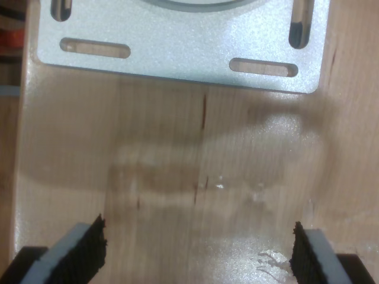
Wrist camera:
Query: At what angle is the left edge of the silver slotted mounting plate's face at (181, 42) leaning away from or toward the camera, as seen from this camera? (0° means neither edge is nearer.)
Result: away by 2 degrees
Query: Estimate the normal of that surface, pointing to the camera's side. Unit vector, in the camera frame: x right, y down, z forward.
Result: x=-0.01, y=0.12, z=-0.99
